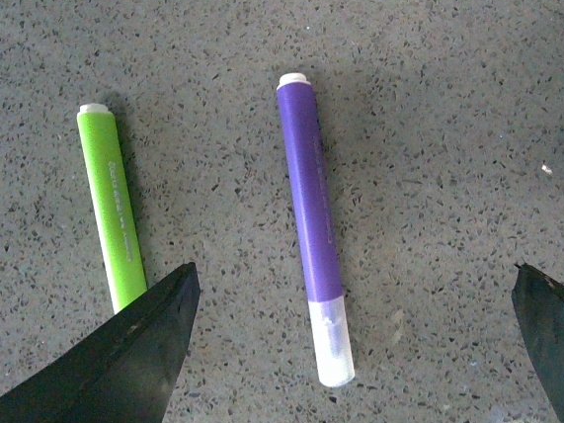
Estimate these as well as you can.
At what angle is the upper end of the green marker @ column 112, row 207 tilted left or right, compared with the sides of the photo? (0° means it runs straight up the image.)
11 degrees left
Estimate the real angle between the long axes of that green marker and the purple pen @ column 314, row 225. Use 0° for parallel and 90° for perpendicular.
4 degrees
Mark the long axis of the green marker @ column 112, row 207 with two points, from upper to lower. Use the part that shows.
column 93, row 103 and column 131, row 308
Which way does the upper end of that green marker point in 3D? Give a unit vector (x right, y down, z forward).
x=-0.21, y=-0.98, z=0.03
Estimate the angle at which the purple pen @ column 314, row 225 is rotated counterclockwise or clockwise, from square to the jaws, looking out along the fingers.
11 degrees counterclockwise
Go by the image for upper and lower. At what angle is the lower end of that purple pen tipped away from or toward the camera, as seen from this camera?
0 degrees
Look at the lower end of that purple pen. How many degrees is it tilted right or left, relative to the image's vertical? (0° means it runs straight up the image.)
8 degrees right
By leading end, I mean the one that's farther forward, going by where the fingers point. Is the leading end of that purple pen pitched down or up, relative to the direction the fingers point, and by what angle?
56 degrees up
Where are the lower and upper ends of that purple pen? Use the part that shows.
column 337, row 386 and column 292, row 73
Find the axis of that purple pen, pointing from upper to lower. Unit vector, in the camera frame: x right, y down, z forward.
x=0.14, y=0.99, z=-0.04
